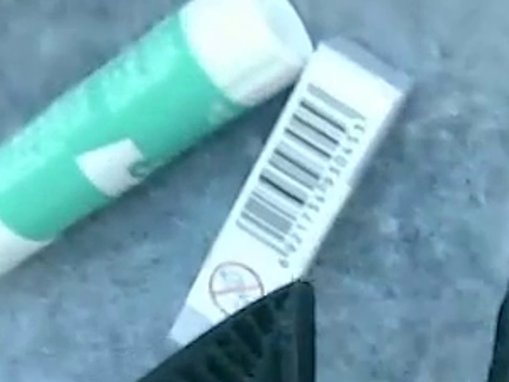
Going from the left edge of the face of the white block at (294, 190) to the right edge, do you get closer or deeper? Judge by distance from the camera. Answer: closer
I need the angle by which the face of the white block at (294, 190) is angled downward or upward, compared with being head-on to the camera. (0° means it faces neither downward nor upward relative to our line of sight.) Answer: down by 15°
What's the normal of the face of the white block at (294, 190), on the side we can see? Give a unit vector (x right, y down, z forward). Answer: x=-0.37, y=0.24, z=-0.90
